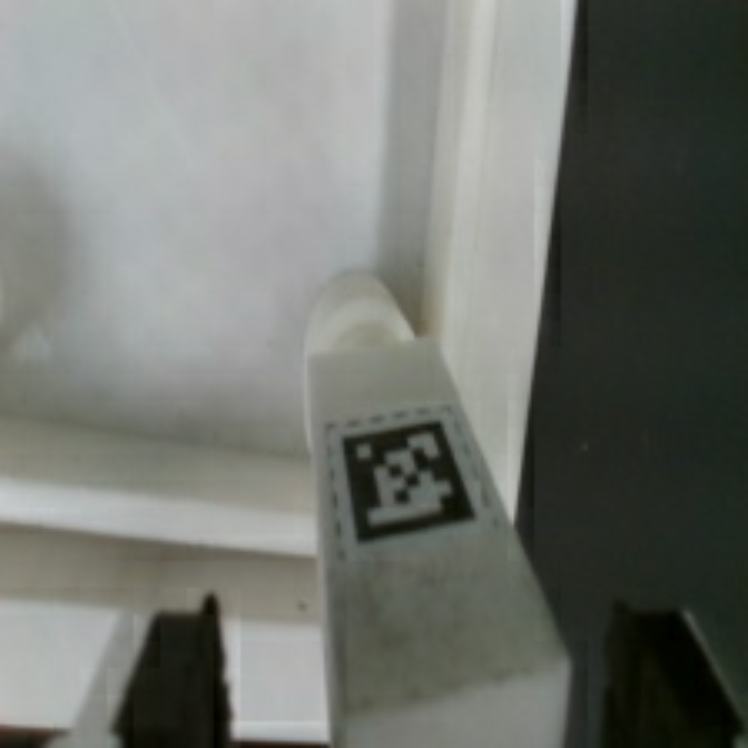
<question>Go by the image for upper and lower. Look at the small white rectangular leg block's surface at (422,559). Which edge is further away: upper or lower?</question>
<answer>the upper edge</answer>
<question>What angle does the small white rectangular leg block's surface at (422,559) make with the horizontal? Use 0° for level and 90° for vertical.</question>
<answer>80 deg</answer>
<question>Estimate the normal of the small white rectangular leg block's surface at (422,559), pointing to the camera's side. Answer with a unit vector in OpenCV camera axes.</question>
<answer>(-0.03, -0.91, -0.42)</answer>
